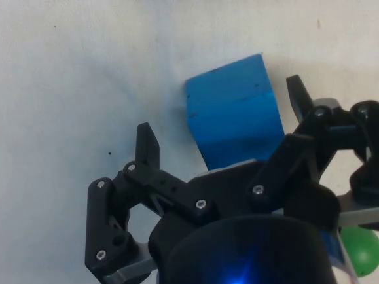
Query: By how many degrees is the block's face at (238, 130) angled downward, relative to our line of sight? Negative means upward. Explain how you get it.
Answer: Normal (right, down, forward): [-0.07, 0.54, -0.84]
Result: 31
